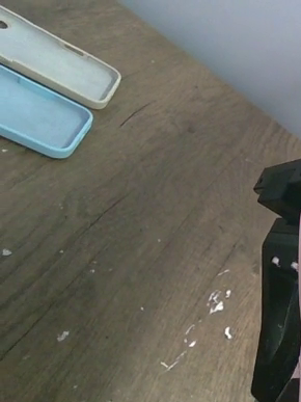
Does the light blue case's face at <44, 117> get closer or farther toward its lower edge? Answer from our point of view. Closer.
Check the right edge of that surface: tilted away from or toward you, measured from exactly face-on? Away.
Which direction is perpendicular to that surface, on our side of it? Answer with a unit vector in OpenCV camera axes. x=0.31, y=-0.63, z=-0.71
